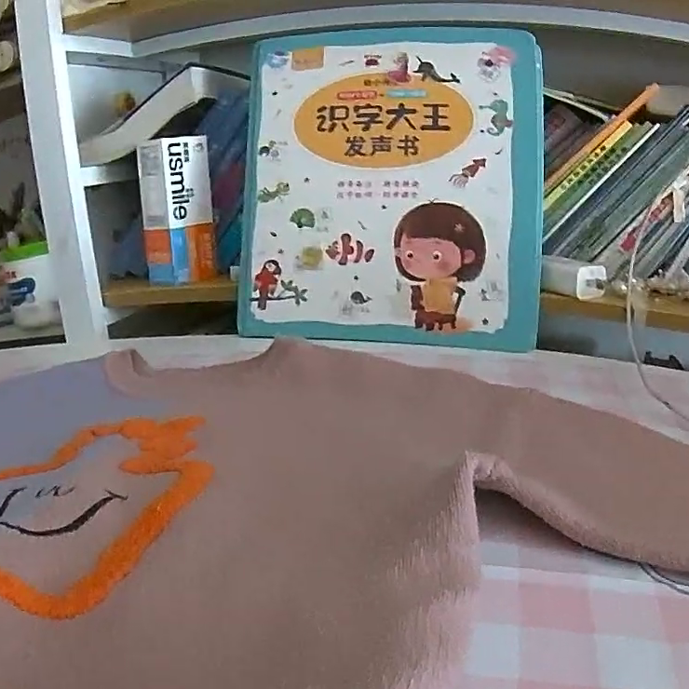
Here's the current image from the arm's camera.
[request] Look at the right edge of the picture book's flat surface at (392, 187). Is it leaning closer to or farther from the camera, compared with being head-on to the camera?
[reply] closer
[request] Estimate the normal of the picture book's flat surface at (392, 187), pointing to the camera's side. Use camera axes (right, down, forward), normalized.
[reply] (-0.27, -0.05, -0.96)
